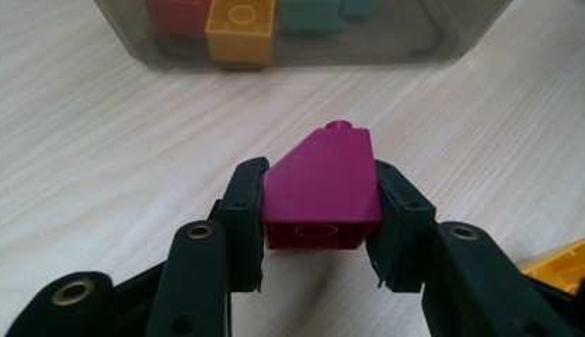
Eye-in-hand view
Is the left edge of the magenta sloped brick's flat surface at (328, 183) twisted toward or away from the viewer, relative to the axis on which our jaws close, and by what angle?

Away by 3°.

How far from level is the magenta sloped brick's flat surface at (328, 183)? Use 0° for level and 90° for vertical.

6°.

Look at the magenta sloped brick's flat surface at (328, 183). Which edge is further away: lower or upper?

Upper.

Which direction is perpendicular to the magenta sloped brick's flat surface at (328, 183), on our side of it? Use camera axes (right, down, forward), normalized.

(-0.04, -0.57, -0.82)

